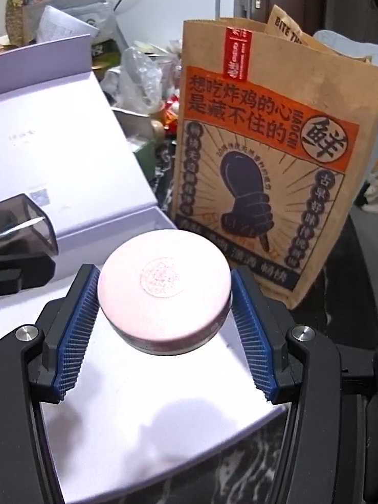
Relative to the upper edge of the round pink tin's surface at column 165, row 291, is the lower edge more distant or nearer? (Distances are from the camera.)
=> Nearer.
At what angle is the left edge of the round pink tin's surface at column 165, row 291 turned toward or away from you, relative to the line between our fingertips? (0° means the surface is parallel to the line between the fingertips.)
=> 6° away from me.
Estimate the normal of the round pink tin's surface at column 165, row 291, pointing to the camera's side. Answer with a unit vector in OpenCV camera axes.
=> [-0.05, -0.59, -0.81]
